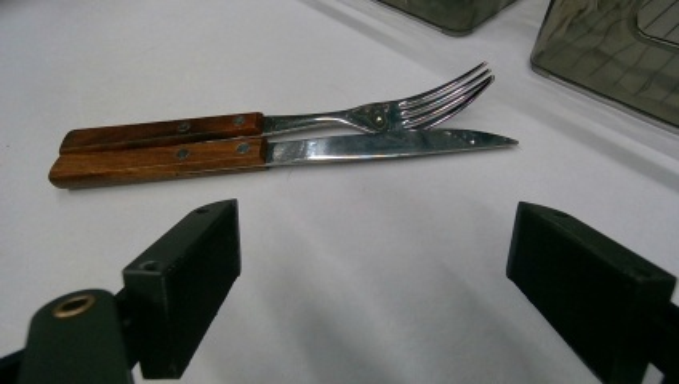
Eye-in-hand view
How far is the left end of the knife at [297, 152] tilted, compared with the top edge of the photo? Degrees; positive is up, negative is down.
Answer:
-5
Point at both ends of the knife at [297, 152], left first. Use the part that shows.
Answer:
[48, 172] and [516, 135]
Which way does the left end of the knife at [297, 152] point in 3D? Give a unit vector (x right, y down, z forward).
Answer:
(-1.00, 0.08, 0.00)
